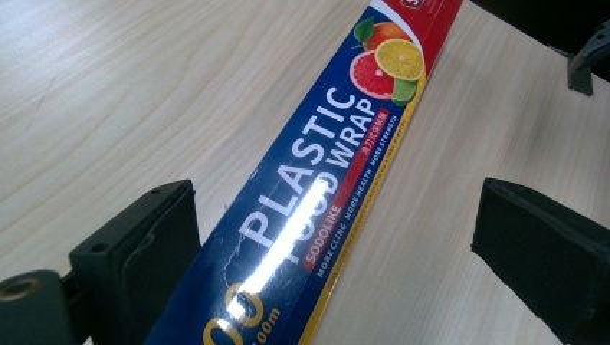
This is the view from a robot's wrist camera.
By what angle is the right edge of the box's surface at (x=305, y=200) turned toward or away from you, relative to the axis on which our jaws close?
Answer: Away from me by 9 degrees.
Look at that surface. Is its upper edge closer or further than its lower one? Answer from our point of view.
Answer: Further.
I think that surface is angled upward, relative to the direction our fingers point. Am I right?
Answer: Yes.
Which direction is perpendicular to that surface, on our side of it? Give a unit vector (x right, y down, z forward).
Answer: x=0.15, y=-0.44, z=-0.88
